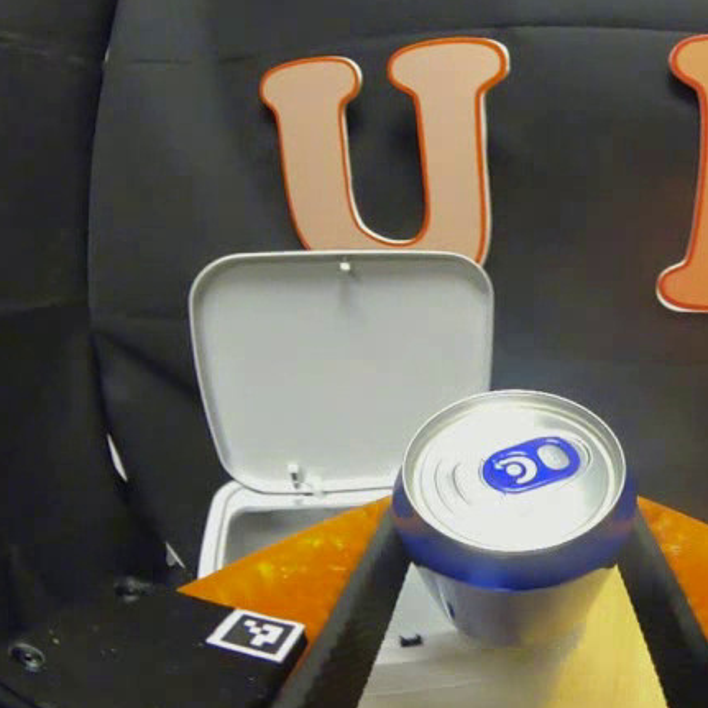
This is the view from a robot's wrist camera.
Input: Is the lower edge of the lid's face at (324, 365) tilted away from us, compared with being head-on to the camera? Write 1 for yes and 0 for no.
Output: 1
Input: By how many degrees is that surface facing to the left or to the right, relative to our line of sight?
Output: 7° to the right.
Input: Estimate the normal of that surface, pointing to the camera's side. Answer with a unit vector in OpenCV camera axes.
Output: [0.15, 0.43, -0.89]
